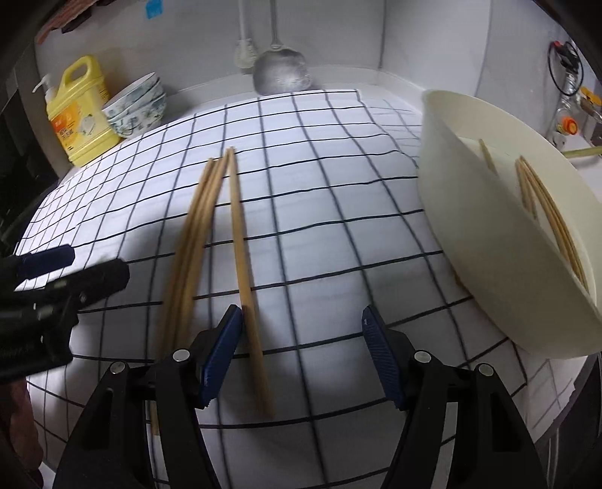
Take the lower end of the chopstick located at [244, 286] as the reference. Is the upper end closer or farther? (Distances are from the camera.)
farther
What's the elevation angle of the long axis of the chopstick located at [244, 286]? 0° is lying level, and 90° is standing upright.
0 degrees
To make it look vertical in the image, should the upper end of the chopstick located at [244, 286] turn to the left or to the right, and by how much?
turn it 8 degrees right
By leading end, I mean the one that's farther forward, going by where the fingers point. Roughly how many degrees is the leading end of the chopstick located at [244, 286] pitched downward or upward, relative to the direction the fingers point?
41 degrees up
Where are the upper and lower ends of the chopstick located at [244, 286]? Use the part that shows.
[233, 152] and [270, 417]
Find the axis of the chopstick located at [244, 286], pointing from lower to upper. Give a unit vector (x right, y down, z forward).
(-0.24, -0.78, 0.58)
